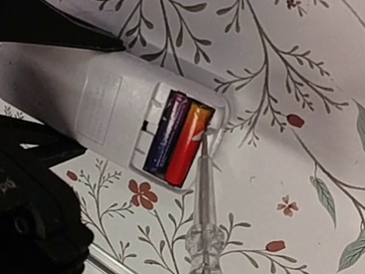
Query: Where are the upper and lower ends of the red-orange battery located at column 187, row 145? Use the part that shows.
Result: column 203, row 105 and column 172, row 185
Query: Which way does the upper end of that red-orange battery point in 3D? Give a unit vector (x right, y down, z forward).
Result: (0.33, -0.87, -0.38)
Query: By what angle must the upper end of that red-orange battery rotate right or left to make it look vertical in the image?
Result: Turn it 21° left.
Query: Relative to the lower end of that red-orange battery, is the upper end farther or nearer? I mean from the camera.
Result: Nearer.
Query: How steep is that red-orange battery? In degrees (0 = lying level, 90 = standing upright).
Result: 1°.
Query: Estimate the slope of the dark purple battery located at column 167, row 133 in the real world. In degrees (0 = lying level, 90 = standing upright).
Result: 1°.
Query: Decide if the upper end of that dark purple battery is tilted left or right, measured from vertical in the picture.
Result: Right.
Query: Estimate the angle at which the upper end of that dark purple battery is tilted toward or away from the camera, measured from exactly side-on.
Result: 23° toward the camera.
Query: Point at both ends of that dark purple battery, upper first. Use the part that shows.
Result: column 182, row 93 and column 152, row 174
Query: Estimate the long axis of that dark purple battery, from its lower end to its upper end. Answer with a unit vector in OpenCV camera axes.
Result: (0.34, -0.86, -0.37)
